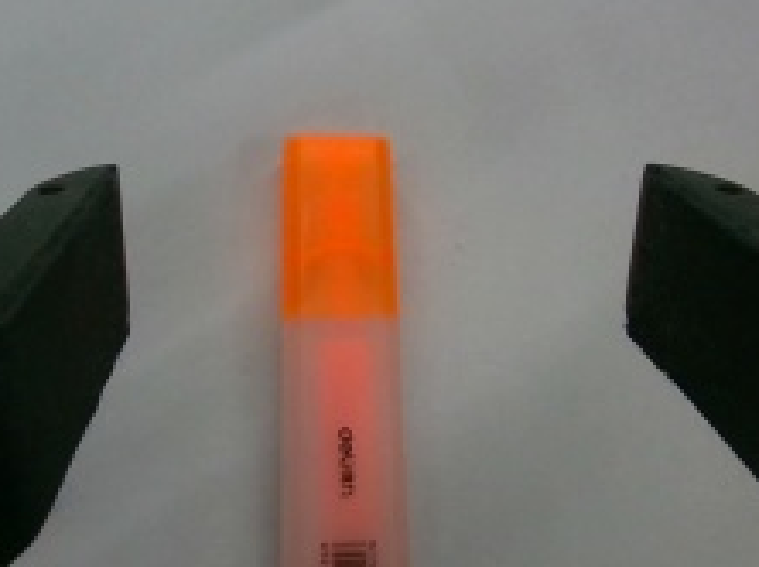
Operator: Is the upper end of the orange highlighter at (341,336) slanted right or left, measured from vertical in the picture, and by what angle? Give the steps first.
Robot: Ends: upper (337,134); lower (345,565)
Result: 1 degree left.
